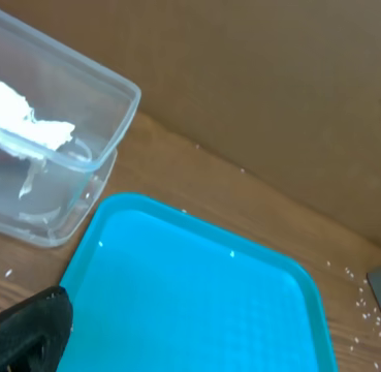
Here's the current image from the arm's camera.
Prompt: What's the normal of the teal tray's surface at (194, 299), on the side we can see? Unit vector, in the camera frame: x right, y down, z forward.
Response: x=0.45, y=-0.69, z=-0.57

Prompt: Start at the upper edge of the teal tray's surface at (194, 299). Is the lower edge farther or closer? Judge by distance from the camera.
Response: closer

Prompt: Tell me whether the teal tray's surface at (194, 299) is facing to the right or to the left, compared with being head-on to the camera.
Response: to the right

